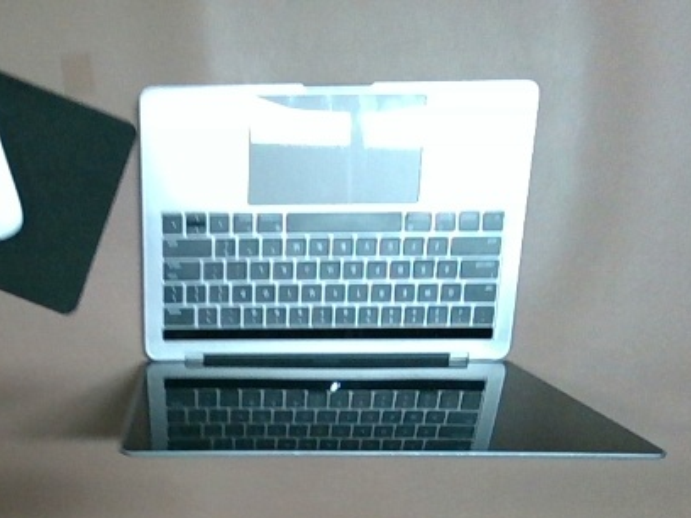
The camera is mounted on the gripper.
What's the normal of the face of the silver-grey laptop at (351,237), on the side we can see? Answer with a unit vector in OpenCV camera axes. (0.22, 0.02, -0.97)
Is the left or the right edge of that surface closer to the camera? The left edge.
